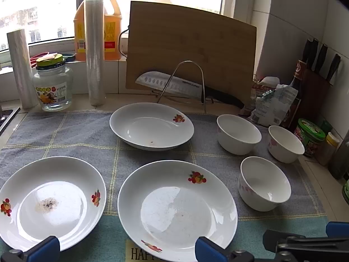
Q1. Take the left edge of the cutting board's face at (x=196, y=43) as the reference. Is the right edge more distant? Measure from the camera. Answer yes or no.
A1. Yes.

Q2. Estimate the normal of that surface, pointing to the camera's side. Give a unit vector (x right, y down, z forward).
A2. [0.17, 0.26, -0.95]

